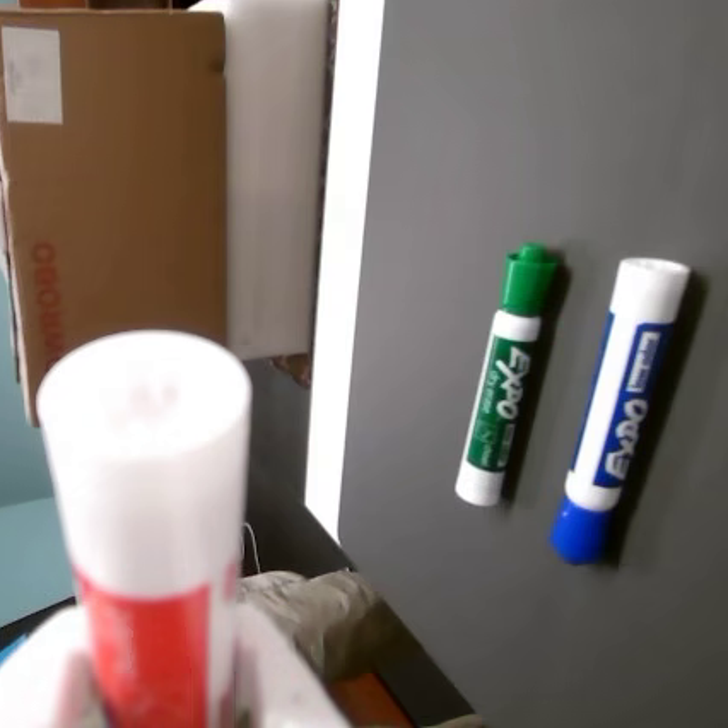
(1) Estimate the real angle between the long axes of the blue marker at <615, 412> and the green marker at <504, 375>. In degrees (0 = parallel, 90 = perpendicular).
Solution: 2 deg.
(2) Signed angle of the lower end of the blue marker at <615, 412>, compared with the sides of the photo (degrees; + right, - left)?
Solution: -15
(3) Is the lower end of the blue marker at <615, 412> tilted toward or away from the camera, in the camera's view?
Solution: Away from the camera.
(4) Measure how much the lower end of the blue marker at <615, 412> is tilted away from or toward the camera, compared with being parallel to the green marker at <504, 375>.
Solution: 2 deg away from the camera.
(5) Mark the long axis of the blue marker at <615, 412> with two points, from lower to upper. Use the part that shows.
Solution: <573, 563> and <656, 259>
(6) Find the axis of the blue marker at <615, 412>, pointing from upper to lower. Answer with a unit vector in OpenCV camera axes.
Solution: [-0.10, 0.91, 0.39]
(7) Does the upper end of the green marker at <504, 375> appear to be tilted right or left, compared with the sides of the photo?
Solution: Right.
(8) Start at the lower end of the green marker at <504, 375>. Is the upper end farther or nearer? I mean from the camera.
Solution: Nearer.
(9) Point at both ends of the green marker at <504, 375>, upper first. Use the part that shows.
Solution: <532, 243> and <476, 505>
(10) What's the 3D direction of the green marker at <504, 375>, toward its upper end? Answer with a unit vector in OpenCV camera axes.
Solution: [0.12, -0.92, -0.37]
